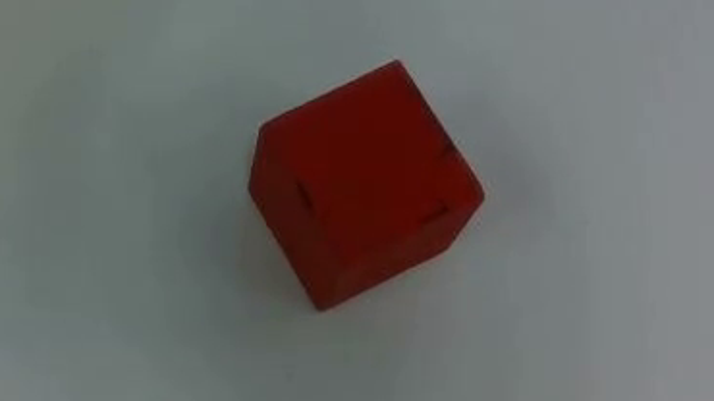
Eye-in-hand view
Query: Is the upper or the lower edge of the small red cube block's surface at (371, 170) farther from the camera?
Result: Upper.
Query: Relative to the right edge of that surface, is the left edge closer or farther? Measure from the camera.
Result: Closer.
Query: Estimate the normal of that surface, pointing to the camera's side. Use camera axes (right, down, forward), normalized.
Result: [0.16, -0.35, -0.92]
